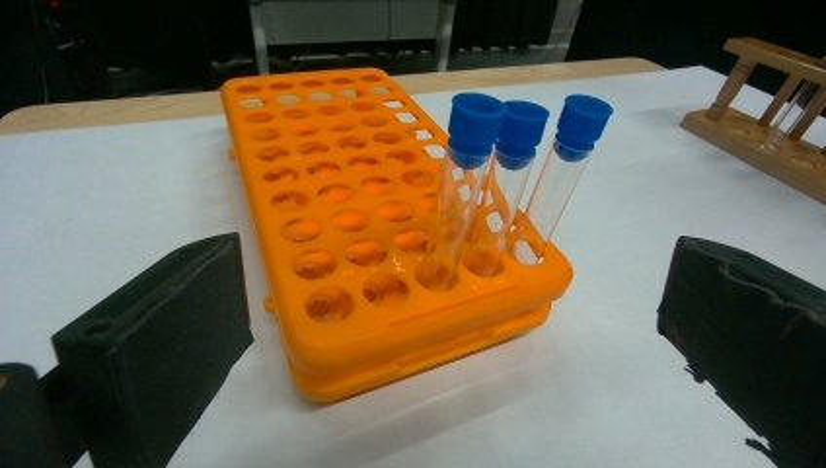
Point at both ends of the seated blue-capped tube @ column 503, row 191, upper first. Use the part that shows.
column 532, row 103 and column 476, row 274
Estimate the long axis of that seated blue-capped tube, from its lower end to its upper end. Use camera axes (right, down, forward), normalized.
[0.10, -0.71, -0.70]
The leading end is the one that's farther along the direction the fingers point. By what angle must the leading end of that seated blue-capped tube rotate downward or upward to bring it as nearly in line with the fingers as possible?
Turn it 63° up
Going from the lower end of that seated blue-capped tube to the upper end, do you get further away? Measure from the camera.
No
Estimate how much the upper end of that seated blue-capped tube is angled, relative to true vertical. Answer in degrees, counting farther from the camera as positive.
-3
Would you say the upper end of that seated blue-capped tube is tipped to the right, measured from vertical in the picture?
Yes
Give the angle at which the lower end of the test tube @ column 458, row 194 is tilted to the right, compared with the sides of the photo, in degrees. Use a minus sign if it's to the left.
-15
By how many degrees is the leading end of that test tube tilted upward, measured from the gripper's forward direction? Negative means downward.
-60
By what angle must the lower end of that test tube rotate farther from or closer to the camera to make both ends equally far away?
Turn it 43° closer to the camera
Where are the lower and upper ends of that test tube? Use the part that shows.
column 433, row 290 and column 484, row 94
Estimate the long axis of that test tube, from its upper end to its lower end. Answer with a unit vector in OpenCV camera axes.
[-0.12, 0.68, 0.73]
